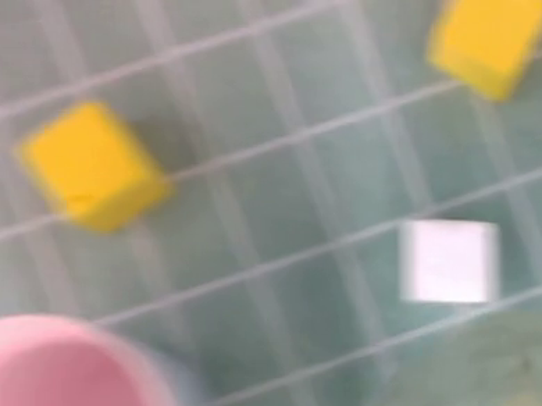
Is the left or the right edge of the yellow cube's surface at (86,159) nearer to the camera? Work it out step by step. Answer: Normal (right, down, forward): [-0.07, -0.09, -0.99]
Result: The right edge
